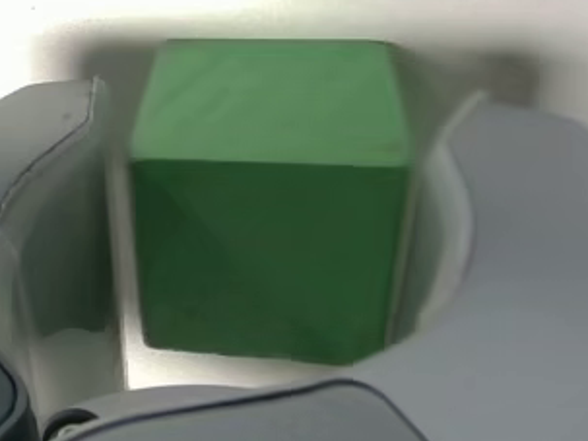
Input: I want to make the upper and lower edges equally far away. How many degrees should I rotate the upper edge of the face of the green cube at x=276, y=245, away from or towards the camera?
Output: Turn it away from the camera by 34 deg
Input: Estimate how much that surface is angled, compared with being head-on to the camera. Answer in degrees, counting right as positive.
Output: -3
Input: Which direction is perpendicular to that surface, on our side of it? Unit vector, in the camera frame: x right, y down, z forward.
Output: (-0.02, 0.53, -0.85)
